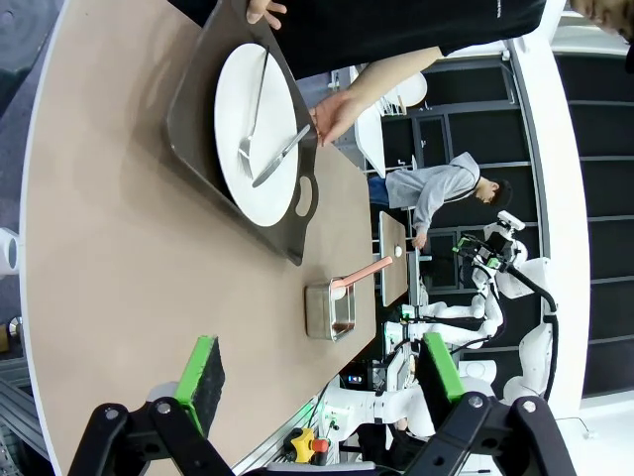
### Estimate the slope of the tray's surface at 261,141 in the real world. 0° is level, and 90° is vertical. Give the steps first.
Normal (right, down, forward): [0.93, -0.02, -0.36]
Up: [0.93, -0.06, -0.36]
Result: 2 deg

